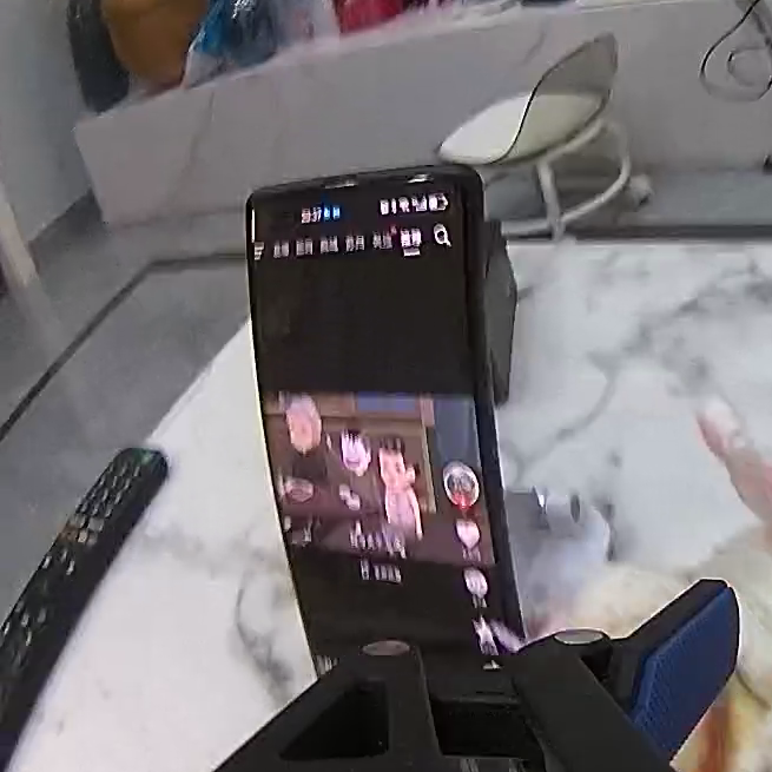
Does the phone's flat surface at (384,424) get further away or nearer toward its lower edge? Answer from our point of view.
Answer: Further away
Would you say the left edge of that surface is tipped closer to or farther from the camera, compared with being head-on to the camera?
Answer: Farther
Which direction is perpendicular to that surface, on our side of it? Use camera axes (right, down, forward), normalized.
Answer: (-0.56, 0.20, -0.80)
